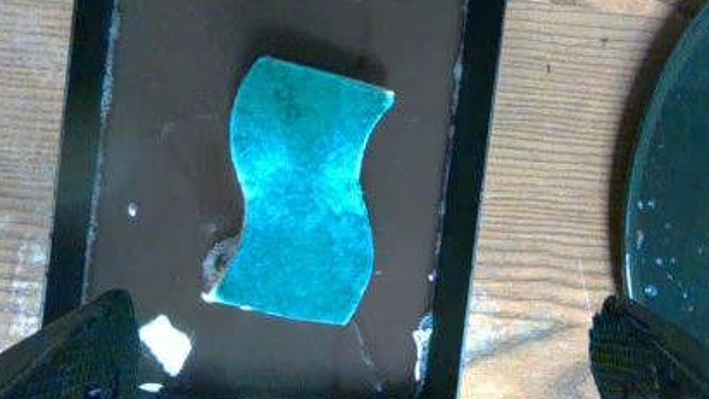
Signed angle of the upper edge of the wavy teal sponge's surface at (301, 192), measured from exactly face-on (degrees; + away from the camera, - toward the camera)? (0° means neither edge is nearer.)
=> -9
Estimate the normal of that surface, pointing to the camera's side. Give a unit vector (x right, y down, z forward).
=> [0.17, 0.17, -0.97]
